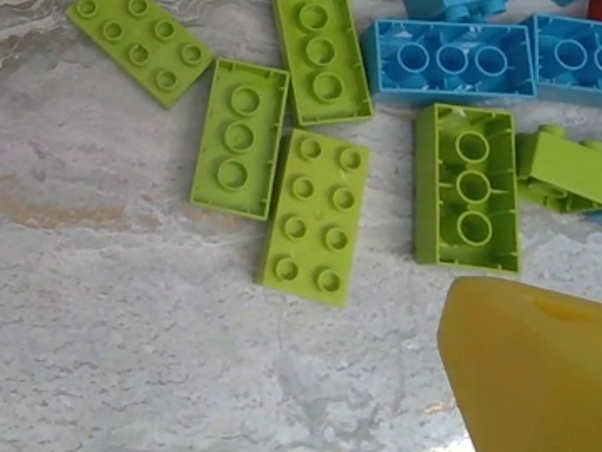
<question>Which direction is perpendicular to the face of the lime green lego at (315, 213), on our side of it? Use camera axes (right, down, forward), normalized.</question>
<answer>x=0.24, y=-0.08, z=-0.97</answer>
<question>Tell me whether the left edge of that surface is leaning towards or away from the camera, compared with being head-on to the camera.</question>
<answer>Towards the camera.</answer>
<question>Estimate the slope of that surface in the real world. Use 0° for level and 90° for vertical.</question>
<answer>1 degree.</answer>
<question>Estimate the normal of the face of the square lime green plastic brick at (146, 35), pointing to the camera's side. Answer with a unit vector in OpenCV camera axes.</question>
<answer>x=0.23, y=-0.07, z=-0.97</answer>
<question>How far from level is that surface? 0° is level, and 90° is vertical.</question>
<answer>1 degree.</answer>
